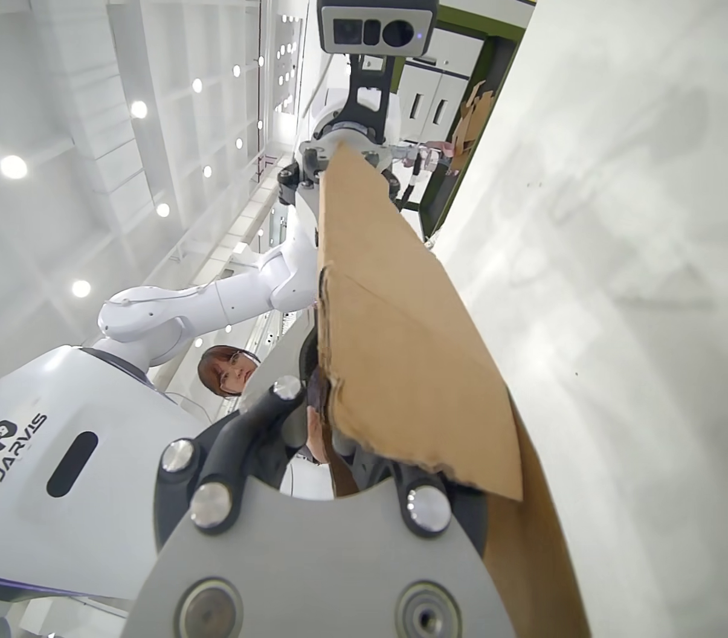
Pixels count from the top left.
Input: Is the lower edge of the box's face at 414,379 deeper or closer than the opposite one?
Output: Closer
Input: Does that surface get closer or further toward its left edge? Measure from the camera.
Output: Closer
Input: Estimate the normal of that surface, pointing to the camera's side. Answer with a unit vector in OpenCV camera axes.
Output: (0.42, -0.49, -0.76)
